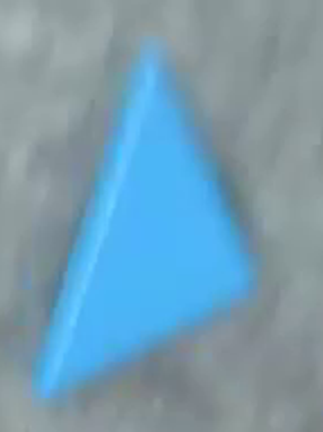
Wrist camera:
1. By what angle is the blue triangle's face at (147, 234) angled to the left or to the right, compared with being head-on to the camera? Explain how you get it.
Normal (right, down, forward): x=0.14, y=0.09, z=-0.99
Result: right by 7 degrees
